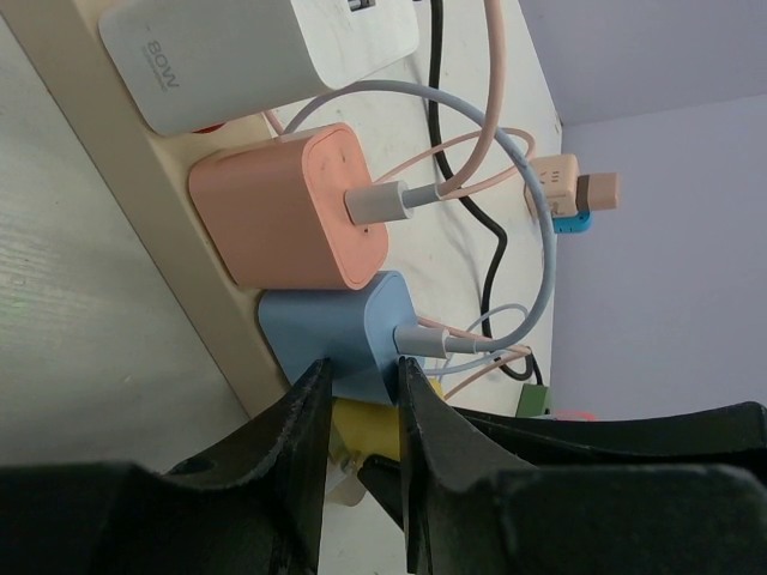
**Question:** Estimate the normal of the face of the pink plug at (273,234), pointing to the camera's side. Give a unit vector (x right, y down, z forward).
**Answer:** [-0.40, 0.56, -0.73]

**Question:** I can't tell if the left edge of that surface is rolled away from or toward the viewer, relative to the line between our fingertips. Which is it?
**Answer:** Away from the viewer

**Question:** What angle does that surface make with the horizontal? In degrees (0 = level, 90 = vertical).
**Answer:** 88 degrees

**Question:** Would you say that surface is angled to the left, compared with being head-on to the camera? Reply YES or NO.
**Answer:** YES

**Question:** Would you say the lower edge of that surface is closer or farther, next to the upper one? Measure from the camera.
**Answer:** Farther

